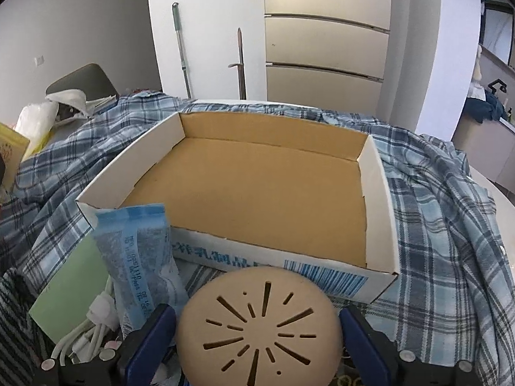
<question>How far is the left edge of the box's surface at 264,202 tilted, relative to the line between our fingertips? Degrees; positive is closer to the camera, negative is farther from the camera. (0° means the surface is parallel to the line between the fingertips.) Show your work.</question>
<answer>Normal (right, down, forward): x=0.00, y=-0.76, z=-0.66
Line between the fingertips: x=1.00, y=0.00, z=0.01
Result: -1</answer>
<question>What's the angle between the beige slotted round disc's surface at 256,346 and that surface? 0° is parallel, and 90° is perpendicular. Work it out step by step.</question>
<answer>Normal (right, down, forward): x=-0.01, y=-0.80, z=-0.60
Other normal: x=0.00, y=-0.76, z=-0.66
Result: 4 deg</answer>
